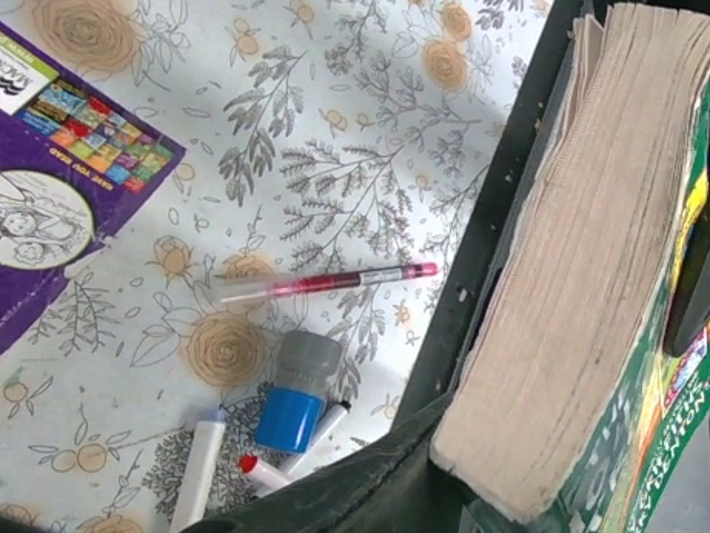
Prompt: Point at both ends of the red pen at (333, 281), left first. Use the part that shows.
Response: (216, 294) and (438, 269)

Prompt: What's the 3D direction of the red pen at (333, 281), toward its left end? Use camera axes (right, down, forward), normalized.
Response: (-0.87, 0.10, -0.48)

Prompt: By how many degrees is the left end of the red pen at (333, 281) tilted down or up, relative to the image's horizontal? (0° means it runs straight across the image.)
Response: 6° down

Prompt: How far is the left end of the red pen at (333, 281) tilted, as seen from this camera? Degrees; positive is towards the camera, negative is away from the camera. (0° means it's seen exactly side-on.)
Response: 27

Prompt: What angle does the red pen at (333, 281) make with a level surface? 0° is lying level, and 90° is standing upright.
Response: 1°

